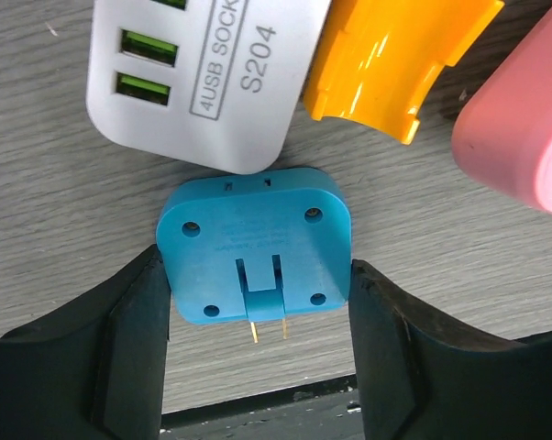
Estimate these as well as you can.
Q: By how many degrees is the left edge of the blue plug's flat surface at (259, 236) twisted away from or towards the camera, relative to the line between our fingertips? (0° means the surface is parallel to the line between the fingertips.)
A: towards the camera by 2°
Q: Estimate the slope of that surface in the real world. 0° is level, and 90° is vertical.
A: 3°
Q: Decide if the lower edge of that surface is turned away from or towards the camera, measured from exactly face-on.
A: away from the camera
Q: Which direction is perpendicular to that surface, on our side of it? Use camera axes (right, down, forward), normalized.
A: (0.04, 0.48, -0.88)
